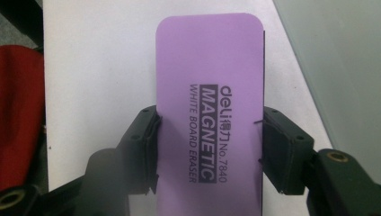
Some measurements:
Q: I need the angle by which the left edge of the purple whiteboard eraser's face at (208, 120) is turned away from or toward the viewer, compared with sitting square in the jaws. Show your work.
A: Normal (right, down, forward): [-0.12, -0.01, -0.99]
Line between the fingertips: [1.00, 0.01, 0.01]
Result: away from the viewer by 8°
